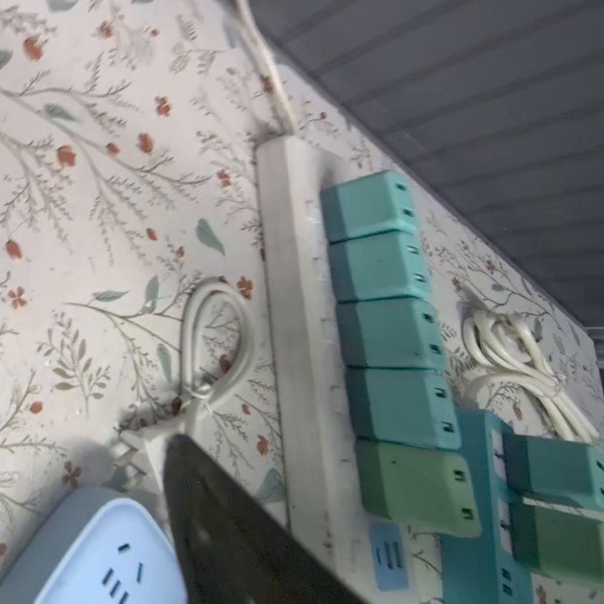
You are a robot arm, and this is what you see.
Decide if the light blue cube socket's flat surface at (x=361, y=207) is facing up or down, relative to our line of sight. Up
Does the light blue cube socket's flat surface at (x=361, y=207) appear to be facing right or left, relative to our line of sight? Left
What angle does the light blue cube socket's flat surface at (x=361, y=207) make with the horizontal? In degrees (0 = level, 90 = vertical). 89 deg
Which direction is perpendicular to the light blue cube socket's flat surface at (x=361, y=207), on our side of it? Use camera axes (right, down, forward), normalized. (-0.53, -0.10, -0.84)
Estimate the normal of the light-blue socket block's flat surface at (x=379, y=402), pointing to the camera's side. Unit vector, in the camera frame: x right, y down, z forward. (-0.51, -0.12, -0.85)
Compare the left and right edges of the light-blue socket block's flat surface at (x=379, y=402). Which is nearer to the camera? Right
